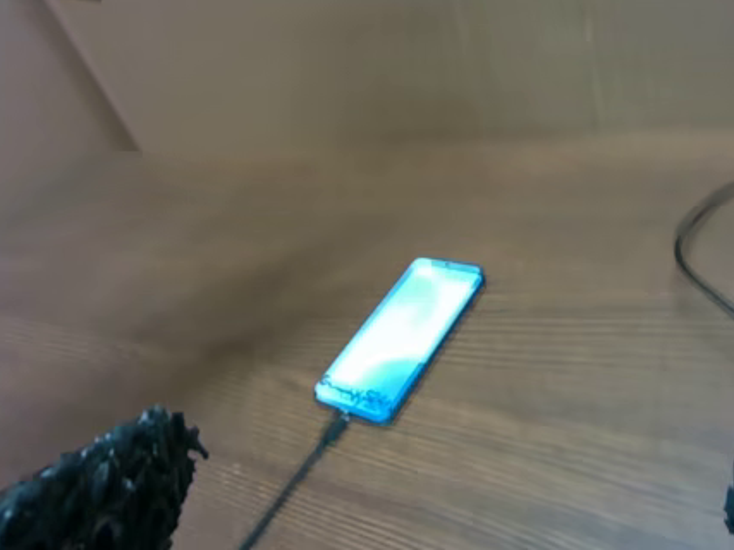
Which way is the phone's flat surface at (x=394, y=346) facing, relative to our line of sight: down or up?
Up.
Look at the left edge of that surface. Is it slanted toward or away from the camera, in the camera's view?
Away from the camera.
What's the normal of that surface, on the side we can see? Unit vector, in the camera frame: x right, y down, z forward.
[-0.37, -0.73, -0.58]
